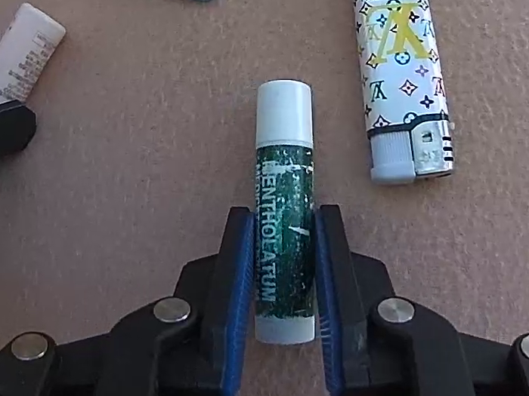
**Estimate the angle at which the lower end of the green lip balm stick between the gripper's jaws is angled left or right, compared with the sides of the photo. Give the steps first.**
Ends: lower (284, 345); upper (282, 79)
Result: Right by 1°

